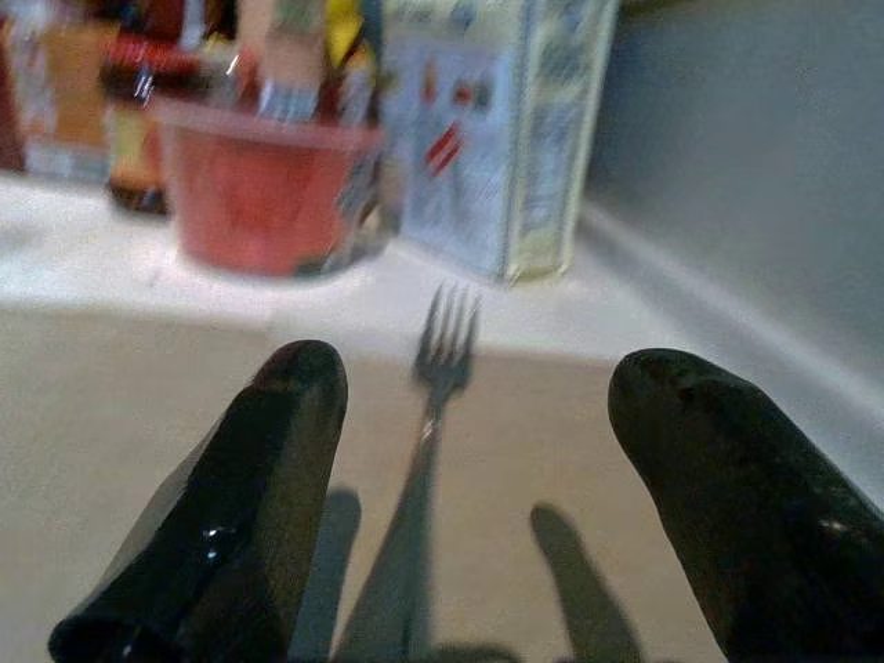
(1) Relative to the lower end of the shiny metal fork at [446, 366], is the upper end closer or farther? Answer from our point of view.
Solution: Farther
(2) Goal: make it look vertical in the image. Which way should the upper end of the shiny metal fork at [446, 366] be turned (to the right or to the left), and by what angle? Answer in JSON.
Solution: {"turn": "left", "degrees": 19}
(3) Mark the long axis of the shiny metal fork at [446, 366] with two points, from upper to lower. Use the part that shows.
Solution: [471, 292] and [421, 441]
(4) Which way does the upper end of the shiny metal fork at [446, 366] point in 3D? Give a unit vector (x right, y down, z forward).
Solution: x=0.15, y=-0.37, z=0.92
